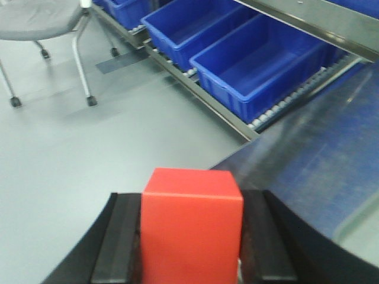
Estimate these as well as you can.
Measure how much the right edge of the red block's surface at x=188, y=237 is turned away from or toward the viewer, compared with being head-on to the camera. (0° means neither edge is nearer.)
away from the viewer by 2 deg
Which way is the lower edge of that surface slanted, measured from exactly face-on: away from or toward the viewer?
away from the viewer
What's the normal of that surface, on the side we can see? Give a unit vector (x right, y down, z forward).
(0.03, 0.25, -0.97)
